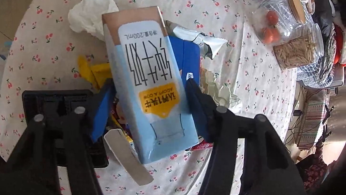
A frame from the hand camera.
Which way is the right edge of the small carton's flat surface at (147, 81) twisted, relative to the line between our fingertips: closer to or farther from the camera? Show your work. Normal (right, down, forward): (0.34, 0.03, -0.94)
Line between the fingertips: (0.99, -0.03, 0.17)
Result: farther
